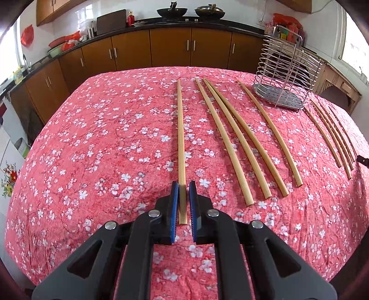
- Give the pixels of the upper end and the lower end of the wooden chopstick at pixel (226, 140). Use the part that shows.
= (195, 78) and (250, 204)
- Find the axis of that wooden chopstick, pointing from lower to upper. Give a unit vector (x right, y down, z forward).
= [-0.13, -0.77, 0.63]
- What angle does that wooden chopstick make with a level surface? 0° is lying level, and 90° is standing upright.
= 1 degree.
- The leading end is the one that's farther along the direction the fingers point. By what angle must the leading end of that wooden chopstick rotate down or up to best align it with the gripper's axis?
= Turn it down by 35 degrees.
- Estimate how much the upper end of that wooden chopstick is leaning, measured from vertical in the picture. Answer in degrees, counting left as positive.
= 23
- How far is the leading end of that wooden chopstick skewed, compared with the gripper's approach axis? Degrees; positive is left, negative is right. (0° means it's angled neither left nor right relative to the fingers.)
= 9
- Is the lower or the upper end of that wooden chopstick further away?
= Upper.
